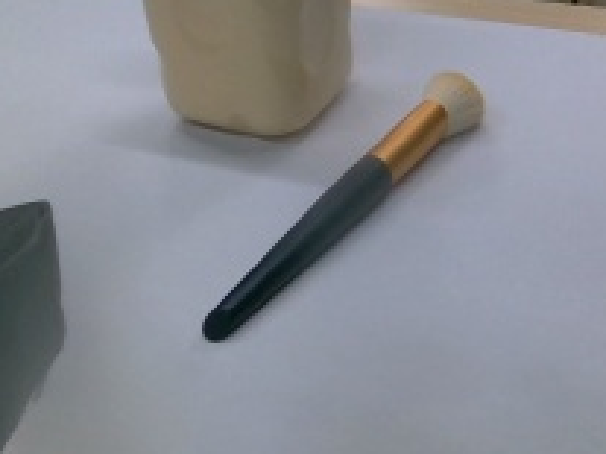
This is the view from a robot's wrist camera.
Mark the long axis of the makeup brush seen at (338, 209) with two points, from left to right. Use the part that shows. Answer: (204, 336) and (472, 83)
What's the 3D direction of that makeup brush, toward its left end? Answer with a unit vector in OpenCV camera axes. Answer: (-0.64, 0.59, -0.49)
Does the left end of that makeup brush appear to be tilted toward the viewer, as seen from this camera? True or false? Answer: True.
